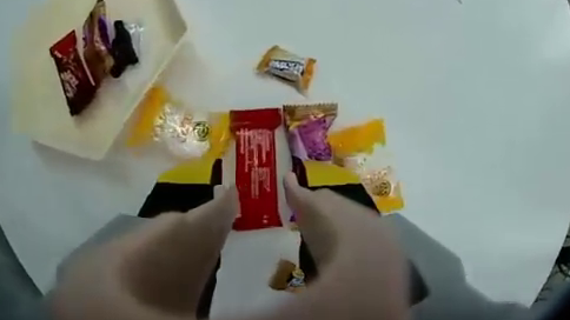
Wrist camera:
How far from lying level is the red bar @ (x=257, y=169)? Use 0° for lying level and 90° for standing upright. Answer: 2°
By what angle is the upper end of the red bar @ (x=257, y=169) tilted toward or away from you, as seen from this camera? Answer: 0°
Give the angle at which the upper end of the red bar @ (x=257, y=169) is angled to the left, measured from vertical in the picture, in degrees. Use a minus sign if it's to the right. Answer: 4
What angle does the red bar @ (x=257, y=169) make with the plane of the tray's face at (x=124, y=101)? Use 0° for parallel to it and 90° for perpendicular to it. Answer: 2°
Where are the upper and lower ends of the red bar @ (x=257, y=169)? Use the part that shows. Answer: (x=253, y=109) and (x=261, y=229)
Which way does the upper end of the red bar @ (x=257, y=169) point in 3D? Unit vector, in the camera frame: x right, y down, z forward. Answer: [-0.09, -1.00, 0.04]
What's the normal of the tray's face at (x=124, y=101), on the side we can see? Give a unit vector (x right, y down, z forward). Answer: [0.08, -0.08, -0.99]
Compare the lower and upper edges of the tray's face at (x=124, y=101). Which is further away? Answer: upper
